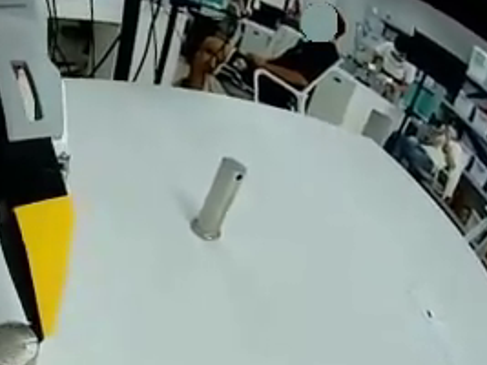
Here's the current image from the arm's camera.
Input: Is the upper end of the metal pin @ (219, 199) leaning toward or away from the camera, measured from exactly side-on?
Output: Toward the camera
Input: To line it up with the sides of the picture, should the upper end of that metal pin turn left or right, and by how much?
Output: Turn it left by 24°
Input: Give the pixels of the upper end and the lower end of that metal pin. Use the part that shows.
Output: (235, 160) and (201, 237)
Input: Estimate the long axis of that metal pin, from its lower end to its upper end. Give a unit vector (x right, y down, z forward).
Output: (0.42, -0.82, -0.40)
